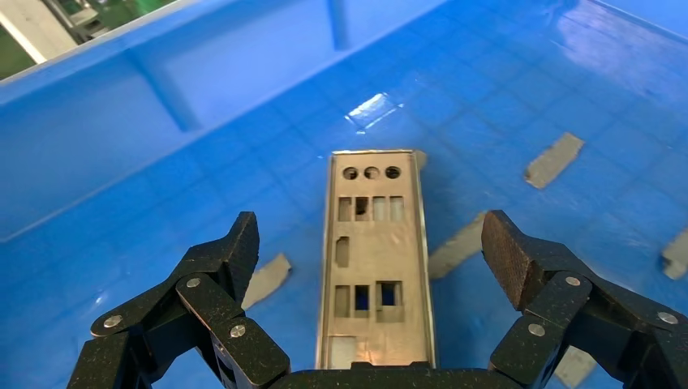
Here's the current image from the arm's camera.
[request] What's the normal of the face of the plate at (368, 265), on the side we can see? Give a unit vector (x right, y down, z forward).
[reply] [-0.08, -0.53, -0.84]
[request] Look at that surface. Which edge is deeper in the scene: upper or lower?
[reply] the upper edge
